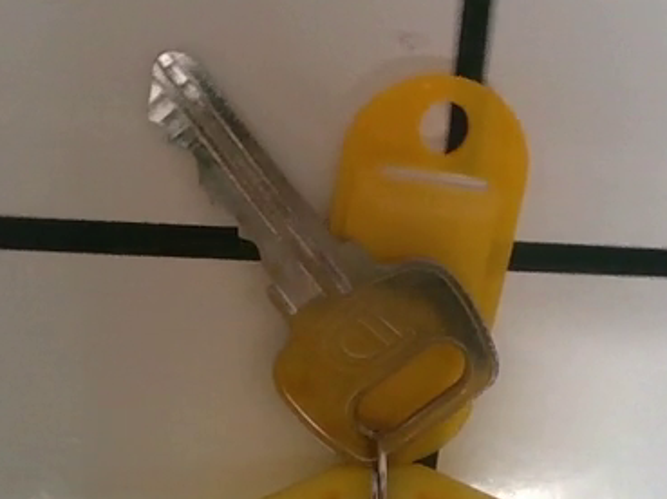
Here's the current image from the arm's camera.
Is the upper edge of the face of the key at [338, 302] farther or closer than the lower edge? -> closer
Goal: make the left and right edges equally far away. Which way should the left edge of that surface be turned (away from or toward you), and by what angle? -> turn it 2 degrees toward me
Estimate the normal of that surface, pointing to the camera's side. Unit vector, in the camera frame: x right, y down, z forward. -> x=-0.04, y=0.23, z=-0.97
